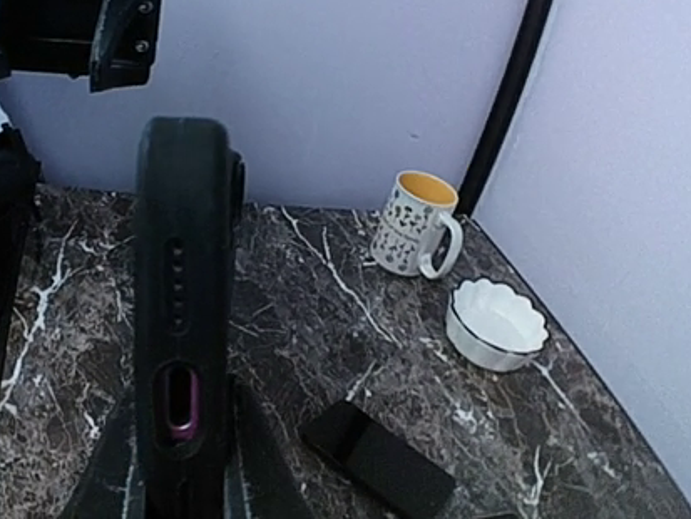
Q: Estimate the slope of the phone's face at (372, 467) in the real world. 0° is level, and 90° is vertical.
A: 2 degrees.
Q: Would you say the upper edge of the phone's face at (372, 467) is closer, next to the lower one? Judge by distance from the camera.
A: No.
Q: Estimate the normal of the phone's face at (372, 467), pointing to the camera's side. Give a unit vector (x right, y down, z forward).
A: x=0.29, y=-0.79, z=-0.54
